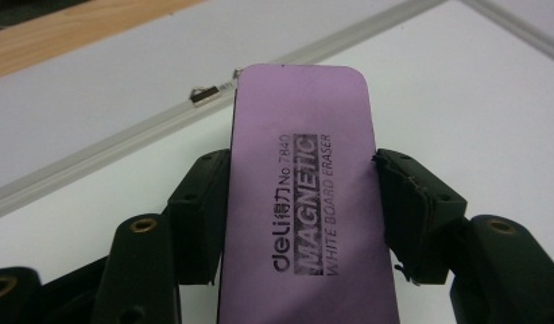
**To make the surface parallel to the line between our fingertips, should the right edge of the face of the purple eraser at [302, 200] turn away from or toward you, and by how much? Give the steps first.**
Normal (right, down, forward): [0.05, -0.41, -0.91]
Line between the fingertips: [1.00, 0.00, 0.01]
Result: Turn it toward me by 2 degrees

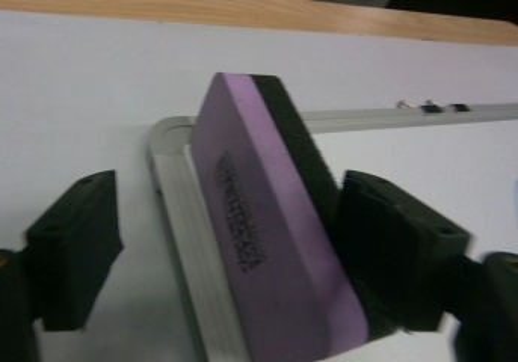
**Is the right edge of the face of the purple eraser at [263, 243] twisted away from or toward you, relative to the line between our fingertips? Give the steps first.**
Normal (right, down, forward): [-0.82, 0.05, -0.56]
Line between the fingertips: [0.98, 0.00, 0.18]
Result: Toward

